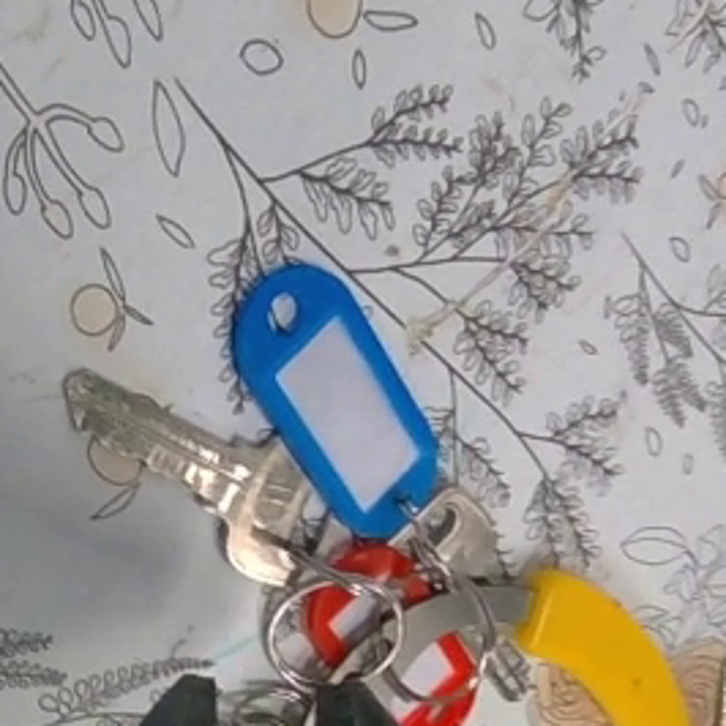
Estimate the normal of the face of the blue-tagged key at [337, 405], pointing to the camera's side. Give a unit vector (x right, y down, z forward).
(0.57, 0.14, -0.81)
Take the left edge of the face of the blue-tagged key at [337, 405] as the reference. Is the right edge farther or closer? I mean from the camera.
Farther
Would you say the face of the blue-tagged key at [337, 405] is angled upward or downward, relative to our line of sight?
Down
